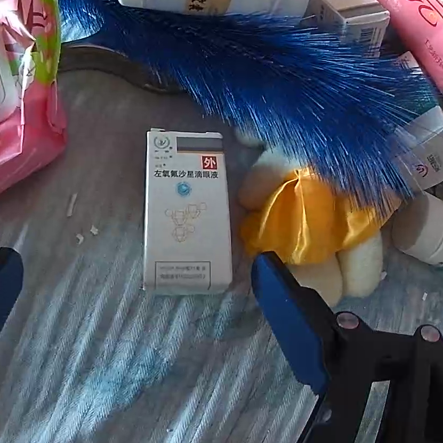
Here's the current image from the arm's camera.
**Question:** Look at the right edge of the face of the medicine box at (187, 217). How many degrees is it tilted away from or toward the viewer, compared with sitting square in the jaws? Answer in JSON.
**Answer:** {"direction": "toward", "degrees": 2}

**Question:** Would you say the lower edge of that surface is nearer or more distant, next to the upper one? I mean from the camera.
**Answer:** nearer

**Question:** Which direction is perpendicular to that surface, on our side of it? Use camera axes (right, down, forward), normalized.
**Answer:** (0.22, -0.27, -0.94)

